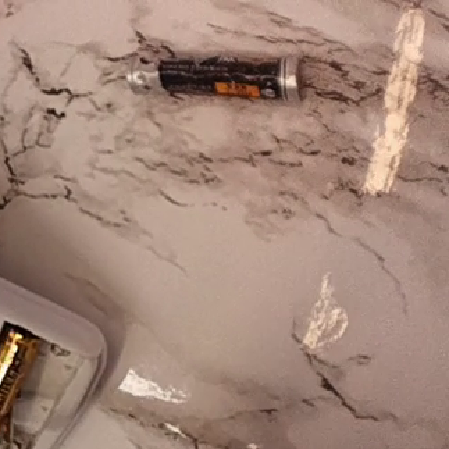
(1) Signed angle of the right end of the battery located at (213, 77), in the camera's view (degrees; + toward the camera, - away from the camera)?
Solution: 18
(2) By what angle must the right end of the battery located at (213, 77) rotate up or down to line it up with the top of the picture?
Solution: Turn it 3 degrees up
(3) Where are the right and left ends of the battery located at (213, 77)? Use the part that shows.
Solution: (300, 84) and (127, 76)
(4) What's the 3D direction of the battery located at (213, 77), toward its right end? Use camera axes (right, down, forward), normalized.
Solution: x=0.95, y=0.16, z=-0.27
